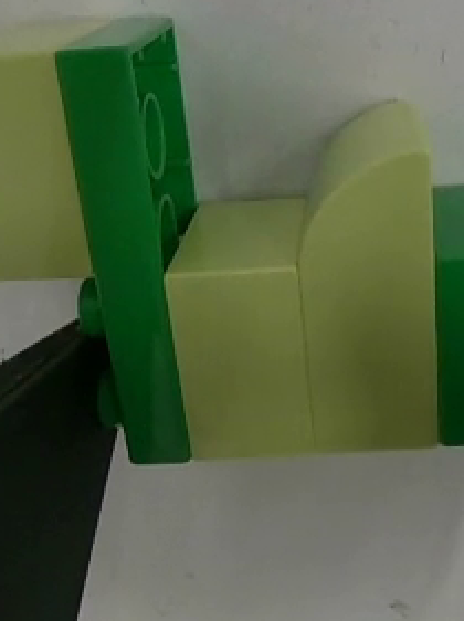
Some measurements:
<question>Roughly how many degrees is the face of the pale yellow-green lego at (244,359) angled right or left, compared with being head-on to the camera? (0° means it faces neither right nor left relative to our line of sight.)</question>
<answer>8° left</answer>
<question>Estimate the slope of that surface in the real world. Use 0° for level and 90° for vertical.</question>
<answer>2°</answer>
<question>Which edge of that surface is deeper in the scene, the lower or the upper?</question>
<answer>Lower</answer>
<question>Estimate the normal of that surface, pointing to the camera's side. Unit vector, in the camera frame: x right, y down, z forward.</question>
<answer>[-0.14, 0.41, -0.90]</answer>
